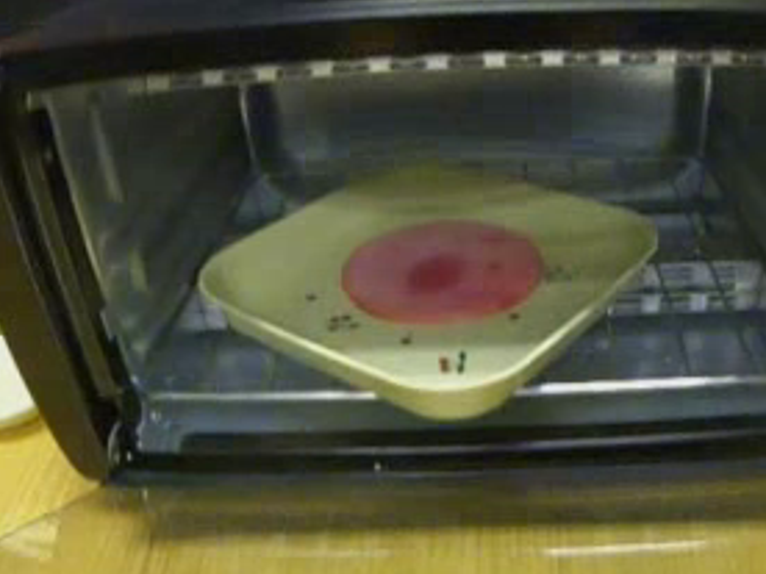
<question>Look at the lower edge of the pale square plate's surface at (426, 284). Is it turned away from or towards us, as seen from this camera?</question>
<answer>Towards us</answer>
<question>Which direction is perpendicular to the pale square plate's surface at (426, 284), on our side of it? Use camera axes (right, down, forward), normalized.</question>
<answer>(-0.10, -0.83, -0.54)</answer>
